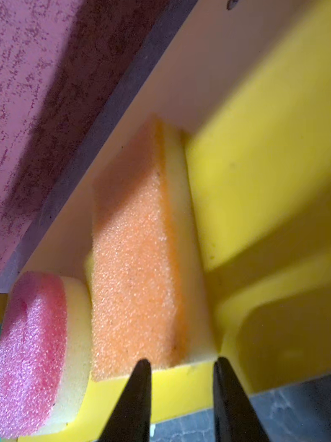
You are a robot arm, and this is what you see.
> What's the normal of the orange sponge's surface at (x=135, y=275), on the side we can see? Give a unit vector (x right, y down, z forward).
(-0.76, -0.22, -0.61)
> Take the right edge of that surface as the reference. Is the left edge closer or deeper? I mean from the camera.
Deeper
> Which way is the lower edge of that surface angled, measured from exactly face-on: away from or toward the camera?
Toward the camera
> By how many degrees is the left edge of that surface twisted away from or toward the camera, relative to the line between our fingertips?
Away from the camera by 48 degrees
